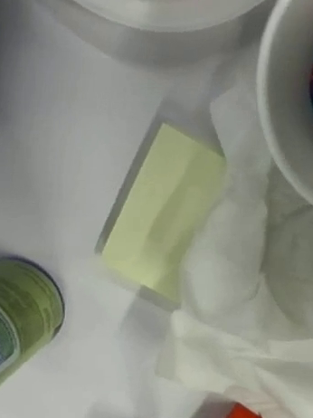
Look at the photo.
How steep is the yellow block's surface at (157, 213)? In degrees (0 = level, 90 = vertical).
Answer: 2 degrees
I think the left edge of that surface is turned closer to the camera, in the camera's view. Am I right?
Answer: no
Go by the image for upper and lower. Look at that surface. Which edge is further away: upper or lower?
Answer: the lower edge
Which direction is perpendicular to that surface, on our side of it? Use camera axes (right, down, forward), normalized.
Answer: [-0.24, 0.17, -0.96]
